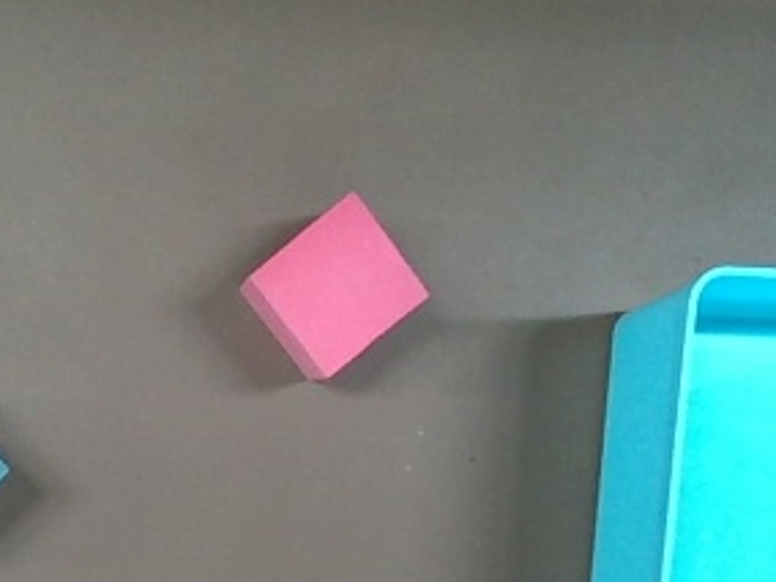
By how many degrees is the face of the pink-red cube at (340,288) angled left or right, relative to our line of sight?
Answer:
Right by 12 degrees.
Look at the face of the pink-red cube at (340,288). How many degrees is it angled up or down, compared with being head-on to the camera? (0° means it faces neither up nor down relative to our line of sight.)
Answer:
Up by 6 degrees.
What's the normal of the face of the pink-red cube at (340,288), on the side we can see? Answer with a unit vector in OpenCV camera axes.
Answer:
[0.26, -0.10, -0.96]
